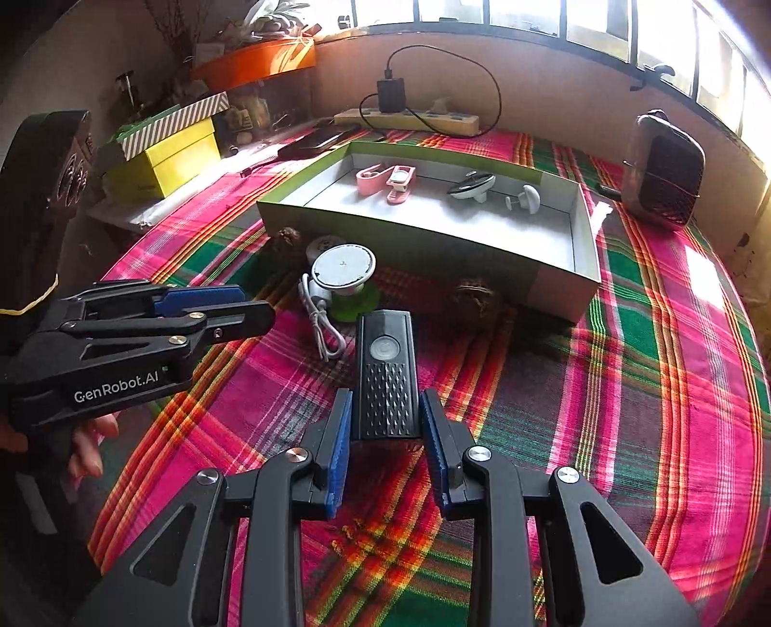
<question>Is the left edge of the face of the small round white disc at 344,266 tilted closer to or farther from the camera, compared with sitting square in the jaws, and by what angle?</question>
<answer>Farther by 6 degrees</answer>
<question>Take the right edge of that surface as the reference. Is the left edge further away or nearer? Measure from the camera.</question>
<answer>Further away</answer>
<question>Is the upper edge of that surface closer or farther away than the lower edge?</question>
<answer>Farther away</answer>
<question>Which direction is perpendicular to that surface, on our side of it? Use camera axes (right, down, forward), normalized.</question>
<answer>(-0.09, -0.60, -0.79)</answer>
